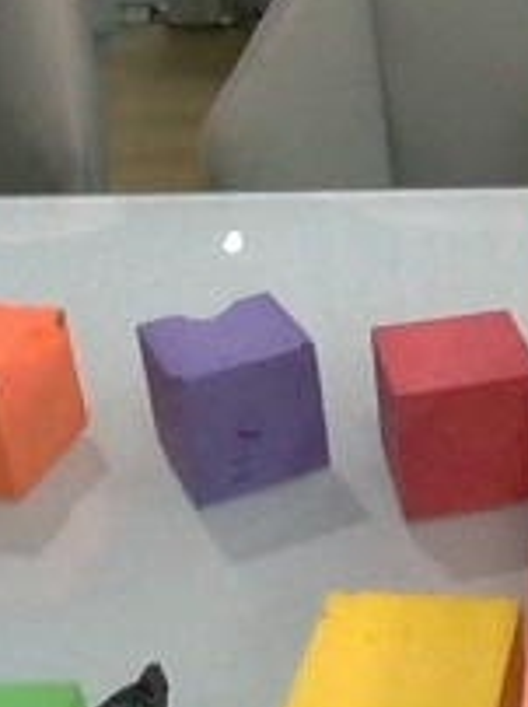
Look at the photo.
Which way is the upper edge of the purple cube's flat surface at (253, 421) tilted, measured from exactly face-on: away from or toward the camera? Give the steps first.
Normal (right, down, forward): x=0.33, y=0.44, z=-0.83
Result: Toward the camera.

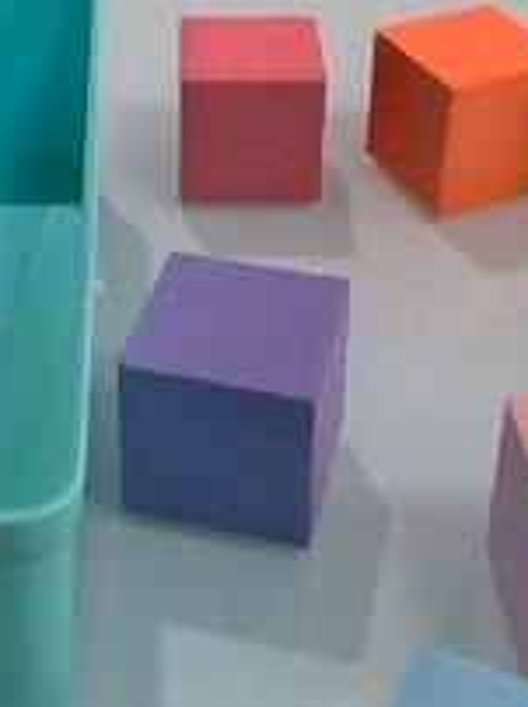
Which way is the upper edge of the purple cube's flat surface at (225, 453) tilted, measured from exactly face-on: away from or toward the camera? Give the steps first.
Normal (right, down, forward): x=-0.20, y=0.65, z=-0.74
Result: Toward the camera.

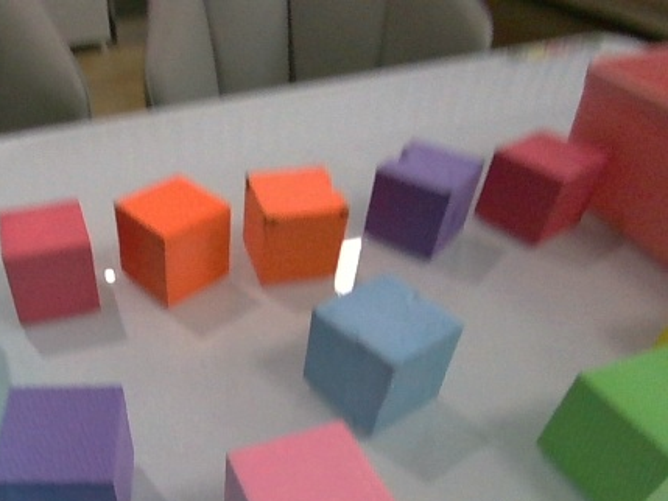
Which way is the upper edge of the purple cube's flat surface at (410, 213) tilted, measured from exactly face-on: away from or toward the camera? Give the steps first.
Normal (right, down, forward): x=-0.49, y=0.43, z=-0.76
Result: Toward the camera.

